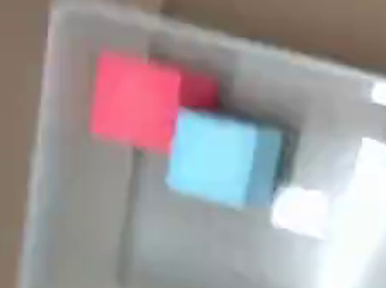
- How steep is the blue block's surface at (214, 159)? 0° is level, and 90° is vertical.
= 2°
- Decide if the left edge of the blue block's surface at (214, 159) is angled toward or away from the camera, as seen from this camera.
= away
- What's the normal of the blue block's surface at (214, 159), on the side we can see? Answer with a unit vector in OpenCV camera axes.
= x=-0.42, y=0.00, z=-0.91
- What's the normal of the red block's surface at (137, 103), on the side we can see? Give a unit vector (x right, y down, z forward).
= x=-0.43, y=0.03, z=-0.90
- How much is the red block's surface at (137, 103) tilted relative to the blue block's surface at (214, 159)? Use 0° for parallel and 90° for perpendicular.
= 2°
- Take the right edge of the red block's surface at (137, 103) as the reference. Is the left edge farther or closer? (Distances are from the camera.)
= farther
